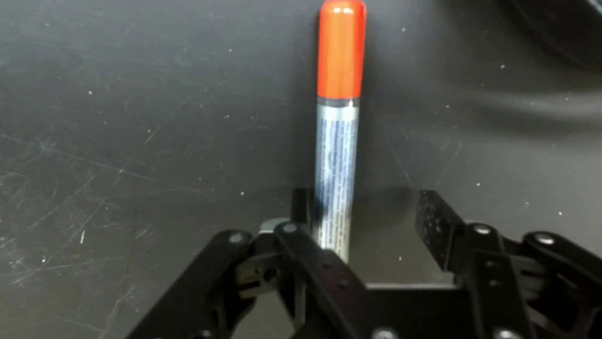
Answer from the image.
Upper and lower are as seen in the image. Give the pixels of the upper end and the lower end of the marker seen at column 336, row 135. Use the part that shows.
column 343, row 0 and column 330, row 260
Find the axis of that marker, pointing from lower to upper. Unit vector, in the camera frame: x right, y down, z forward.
x=0.01, y=-0.91, z=-0.41
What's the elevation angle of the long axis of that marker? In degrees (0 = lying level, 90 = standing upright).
0°
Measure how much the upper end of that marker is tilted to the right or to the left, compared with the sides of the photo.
3° right
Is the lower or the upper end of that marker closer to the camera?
Upper
